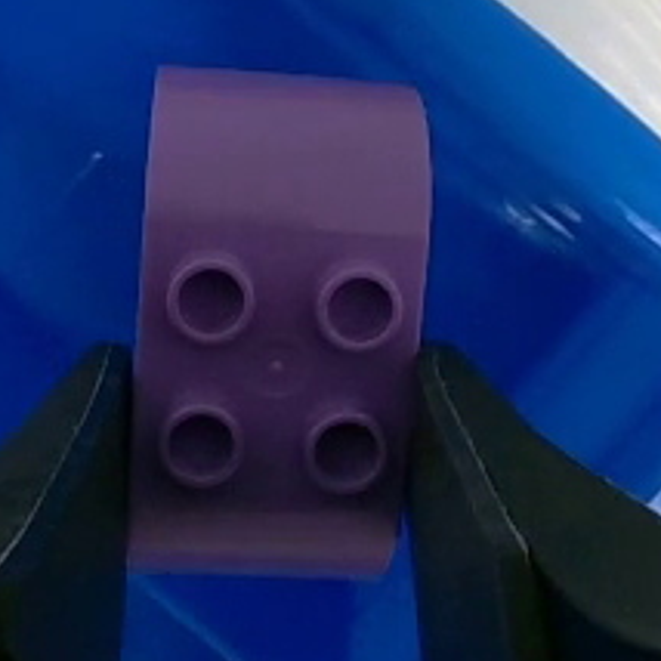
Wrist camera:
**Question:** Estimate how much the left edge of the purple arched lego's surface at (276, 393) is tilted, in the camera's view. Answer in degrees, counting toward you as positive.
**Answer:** 3

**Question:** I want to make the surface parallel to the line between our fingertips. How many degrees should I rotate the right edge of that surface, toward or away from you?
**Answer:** turn it 3 degrees toward me

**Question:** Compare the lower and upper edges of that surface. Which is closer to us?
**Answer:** upper

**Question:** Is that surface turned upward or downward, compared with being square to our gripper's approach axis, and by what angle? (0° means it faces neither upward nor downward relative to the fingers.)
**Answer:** 40 degrees up

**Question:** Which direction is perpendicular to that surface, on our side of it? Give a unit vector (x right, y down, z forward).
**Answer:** x=0.09, y=0.26, z=-0.96

